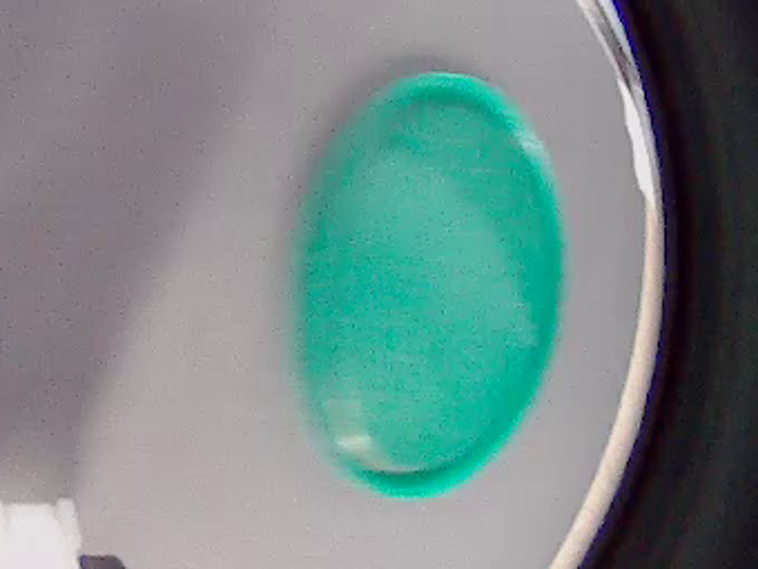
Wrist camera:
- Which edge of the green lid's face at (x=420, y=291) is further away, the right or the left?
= the right edge
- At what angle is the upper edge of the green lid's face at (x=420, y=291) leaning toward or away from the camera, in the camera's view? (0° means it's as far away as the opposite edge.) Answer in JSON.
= {"direction": "toward", "degrees": 4}
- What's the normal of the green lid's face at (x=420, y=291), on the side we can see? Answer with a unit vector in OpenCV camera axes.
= x=0.48, y=0.05, z=-0.88
